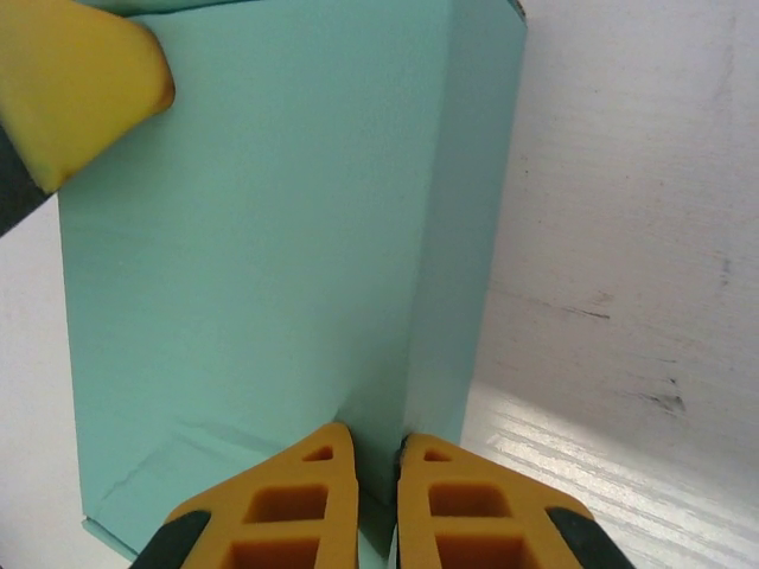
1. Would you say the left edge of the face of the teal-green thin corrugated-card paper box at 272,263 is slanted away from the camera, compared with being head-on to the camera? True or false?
true
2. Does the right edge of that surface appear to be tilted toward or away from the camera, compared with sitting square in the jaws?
toward the camera
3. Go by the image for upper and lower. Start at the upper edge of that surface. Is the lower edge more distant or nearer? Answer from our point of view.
more distant
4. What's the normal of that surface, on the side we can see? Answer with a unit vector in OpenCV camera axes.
[-0.48, 0.16, -0.86]
